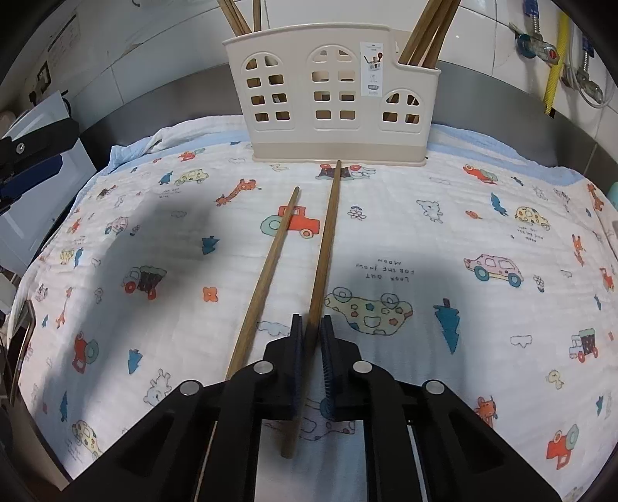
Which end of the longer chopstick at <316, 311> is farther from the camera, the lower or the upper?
The upper end.
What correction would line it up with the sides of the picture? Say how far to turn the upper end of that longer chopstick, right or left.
Turn it left by 10 deg.
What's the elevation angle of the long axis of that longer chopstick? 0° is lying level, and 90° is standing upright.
1 deg.
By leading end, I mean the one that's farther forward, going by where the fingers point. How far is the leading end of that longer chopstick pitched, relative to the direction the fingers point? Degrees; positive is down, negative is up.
-41
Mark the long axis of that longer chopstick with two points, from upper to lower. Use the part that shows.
<339, 160> and <288, 458>
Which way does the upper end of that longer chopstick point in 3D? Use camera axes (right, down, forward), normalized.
x=0.16, y=-0.79, z=0.59
